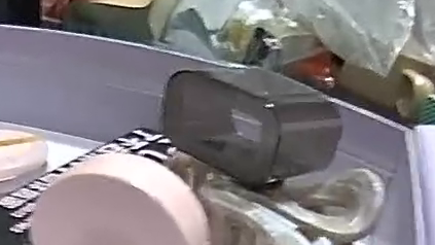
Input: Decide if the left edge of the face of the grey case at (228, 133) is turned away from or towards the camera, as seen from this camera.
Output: away
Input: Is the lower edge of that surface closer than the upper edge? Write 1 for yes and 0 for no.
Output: 0
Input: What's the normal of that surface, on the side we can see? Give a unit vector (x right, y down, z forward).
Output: (-0.53, 0.17, -0.83)
